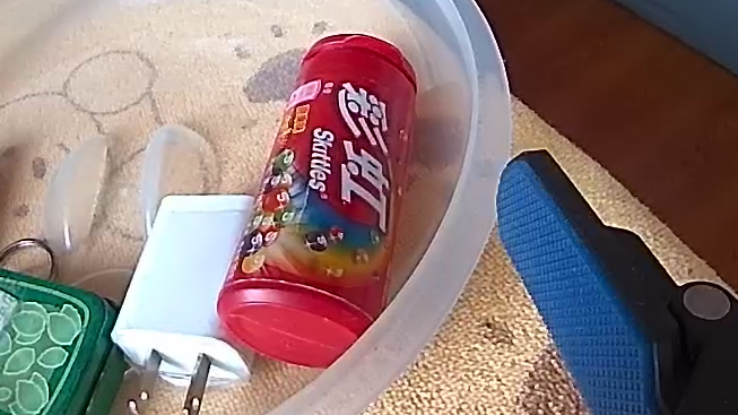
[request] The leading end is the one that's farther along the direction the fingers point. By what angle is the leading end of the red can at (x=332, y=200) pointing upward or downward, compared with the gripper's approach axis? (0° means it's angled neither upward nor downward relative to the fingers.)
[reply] 19 deg up.
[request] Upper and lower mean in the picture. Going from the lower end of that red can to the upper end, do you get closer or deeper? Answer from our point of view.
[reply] Deeper.
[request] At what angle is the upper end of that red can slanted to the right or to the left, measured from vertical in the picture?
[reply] 12 deg right.
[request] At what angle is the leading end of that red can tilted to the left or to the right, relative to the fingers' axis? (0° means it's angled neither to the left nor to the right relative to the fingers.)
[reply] 15 deg right.
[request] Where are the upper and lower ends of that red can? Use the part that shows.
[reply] (x=366, y=33) and (x=292, y=365)
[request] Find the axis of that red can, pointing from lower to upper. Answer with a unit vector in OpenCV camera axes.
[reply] [0.12, -0.78, 0.61]
